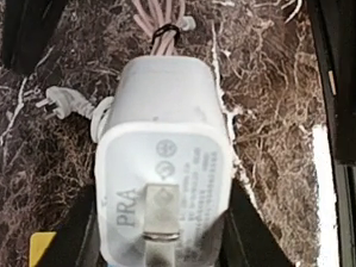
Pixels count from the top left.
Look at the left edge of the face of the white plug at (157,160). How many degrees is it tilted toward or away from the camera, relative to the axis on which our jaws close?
2 degrees away
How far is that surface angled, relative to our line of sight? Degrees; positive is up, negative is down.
-30
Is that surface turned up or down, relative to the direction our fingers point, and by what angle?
18 degrees up
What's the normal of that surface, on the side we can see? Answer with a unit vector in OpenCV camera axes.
[0.02, 0.45, -0.89]
